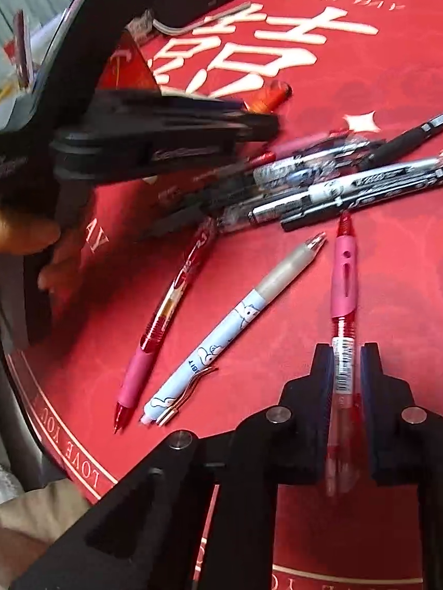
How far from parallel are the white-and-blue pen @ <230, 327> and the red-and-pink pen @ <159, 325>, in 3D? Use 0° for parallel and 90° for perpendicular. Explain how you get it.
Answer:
Ends: lower <143, 424>; upper <323, 233>
Axis, upper to lower (right, down, forward): [-0.70, 0.71, 0.08]
Other ends: upper <216, 221>; lower <115, 432>
Other axis, lower to upper: [0.47, -0.88, 0.10]
Result: 19°
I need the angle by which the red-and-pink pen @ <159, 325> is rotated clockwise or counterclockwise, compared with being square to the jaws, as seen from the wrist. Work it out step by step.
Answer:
Ends: upper <216, 221>; lower <115, 432>
Axis, lower to upper (right, down, forward): [0.47, -0.88, 0.10]
Fingers: [0.36, -0.33, 0.87]
Result: Clockwise by 27°
